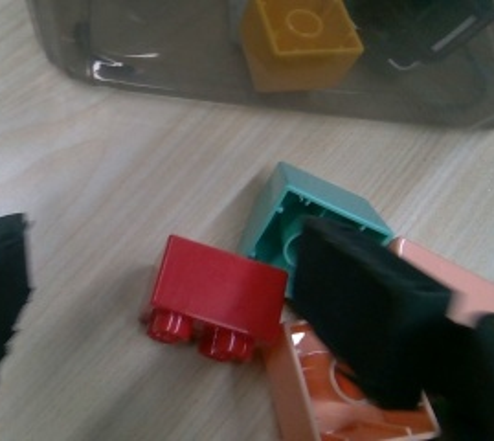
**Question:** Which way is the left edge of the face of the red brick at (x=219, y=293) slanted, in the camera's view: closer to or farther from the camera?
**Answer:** Closer

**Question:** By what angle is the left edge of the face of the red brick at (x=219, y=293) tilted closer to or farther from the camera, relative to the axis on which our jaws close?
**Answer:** Closer by 3°

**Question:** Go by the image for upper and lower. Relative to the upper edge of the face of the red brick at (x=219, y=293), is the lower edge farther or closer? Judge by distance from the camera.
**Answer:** Closer

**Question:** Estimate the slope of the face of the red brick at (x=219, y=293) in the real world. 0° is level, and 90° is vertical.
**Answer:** 1°

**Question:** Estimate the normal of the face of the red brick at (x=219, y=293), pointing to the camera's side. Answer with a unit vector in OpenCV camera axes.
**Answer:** x=0.32, y=-0.34, z=-0.89

